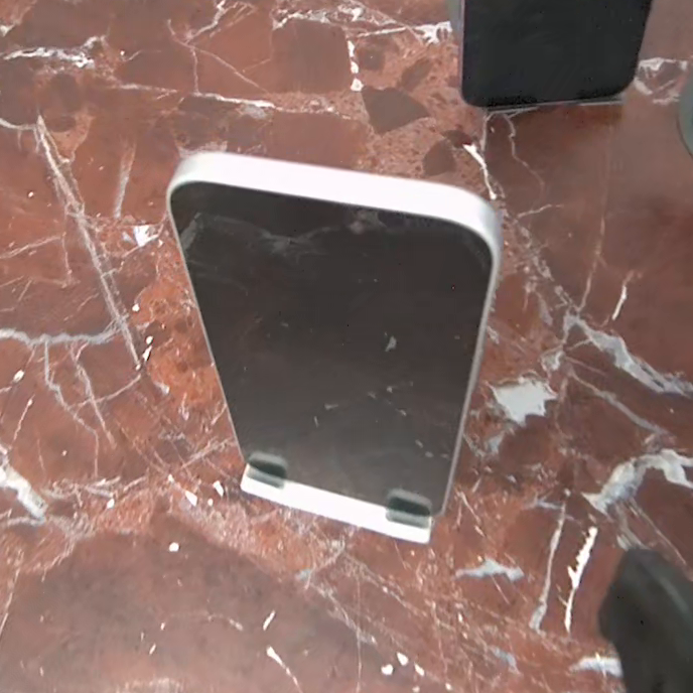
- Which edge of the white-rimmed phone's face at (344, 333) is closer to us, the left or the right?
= Right.
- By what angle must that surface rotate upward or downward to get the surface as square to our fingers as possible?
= Turn it 22° up.
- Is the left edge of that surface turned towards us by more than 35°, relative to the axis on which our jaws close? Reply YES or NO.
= NO
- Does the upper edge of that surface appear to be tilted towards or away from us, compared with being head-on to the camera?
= Towards.
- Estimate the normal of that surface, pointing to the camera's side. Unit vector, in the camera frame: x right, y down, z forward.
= [-0.22, 0.84, -0.50]
